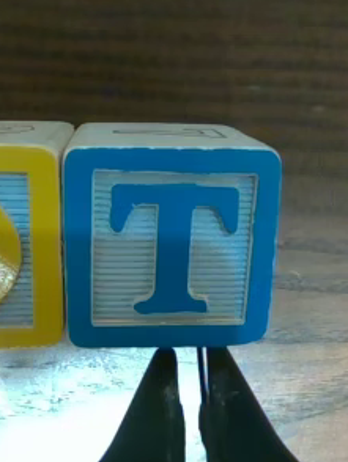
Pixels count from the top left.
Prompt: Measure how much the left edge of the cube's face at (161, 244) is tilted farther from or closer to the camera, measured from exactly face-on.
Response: 5° closer

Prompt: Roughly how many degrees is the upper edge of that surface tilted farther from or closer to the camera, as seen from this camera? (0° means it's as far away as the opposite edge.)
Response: 19° closer

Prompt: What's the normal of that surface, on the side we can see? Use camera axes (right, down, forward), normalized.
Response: (0.11, 0.30, -0.95)

